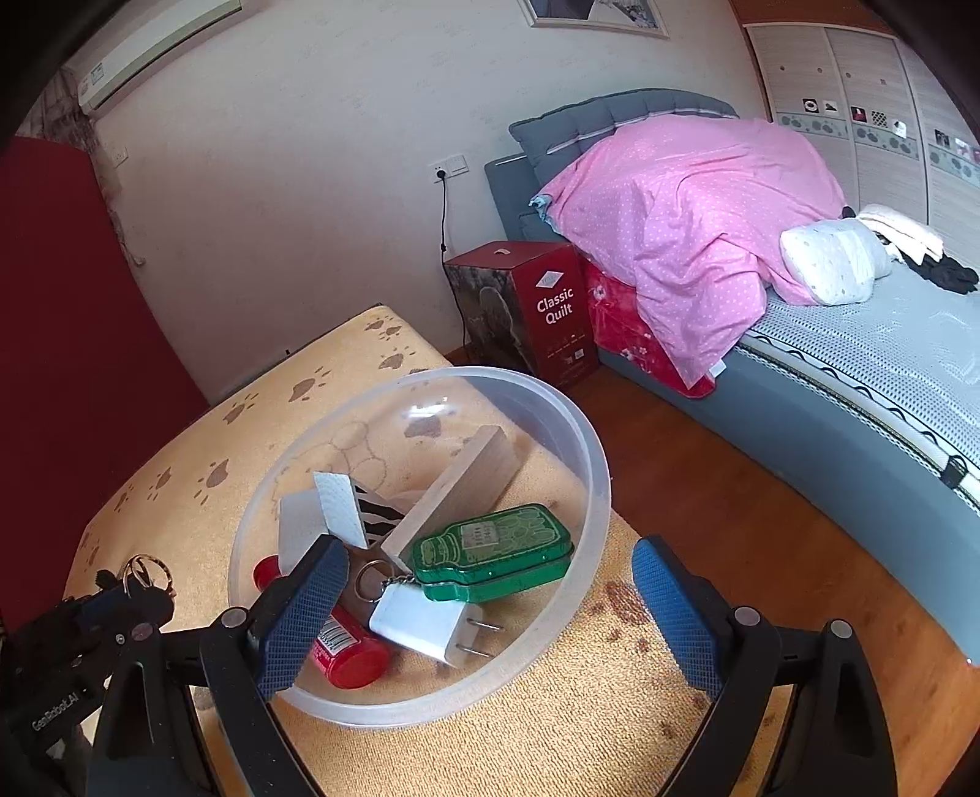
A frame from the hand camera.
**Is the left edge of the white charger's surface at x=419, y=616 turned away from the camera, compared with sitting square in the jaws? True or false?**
true

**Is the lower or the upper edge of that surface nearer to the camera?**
lower

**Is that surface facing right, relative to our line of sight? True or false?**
false

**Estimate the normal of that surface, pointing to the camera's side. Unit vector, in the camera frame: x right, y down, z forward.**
[-0.31, -0.77, -0.56]

